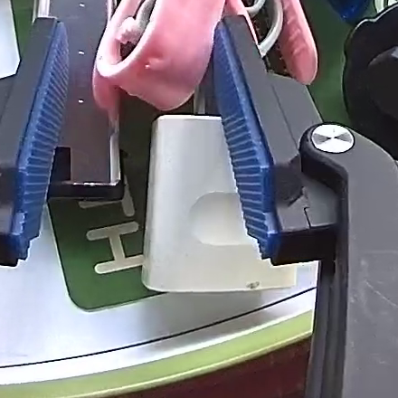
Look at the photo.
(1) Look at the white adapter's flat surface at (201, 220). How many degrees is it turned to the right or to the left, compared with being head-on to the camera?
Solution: 8 degrees right
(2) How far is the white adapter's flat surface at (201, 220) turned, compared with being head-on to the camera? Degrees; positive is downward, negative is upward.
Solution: 6
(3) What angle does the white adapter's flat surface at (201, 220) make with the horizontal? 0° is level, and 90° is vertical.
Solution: 11 degrees
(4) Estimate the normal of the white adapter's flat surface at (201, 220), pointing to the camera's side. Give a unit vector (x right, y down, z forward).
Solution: [0.13, 0.07, -0.99]
